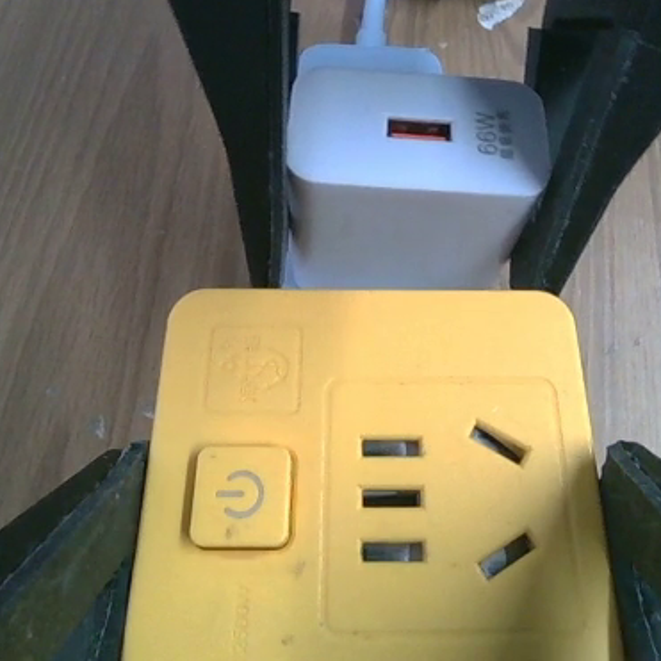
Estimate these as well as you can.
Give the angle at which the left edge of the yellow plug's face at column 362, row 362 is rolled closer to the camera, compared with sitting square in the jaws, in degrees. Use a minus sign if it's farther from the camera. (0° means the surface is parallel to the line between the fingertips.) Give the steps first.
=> Normal (right, down, forward): [-0.01, -0.36, -0.93]
Line between the fingertips: [1.00, -0.01, -0.07]
Result: 3
